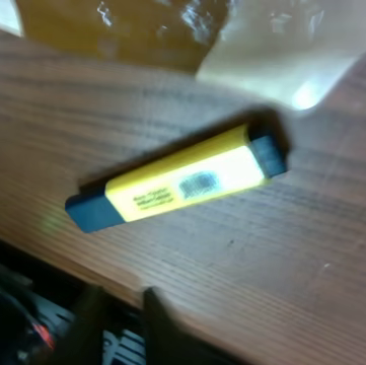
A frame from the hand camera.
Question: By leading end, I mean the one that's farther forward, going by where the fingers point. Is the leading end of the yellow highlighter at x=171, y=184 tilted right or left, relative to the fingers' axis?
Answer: Left

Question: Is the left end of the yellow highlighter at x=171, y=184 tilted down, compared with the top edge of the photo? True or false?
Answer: True

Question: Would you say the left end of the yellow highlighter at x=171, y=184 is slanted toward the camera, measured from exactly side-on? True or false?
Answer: False

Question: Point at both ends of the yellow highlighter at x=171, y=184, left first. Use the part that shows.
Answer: x=70, y=220 and x=281, y=144

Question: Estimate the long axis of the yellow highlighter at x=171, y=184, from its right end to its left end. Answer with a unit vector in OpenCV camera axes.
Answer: [-0.84, 0.30, 0.45]

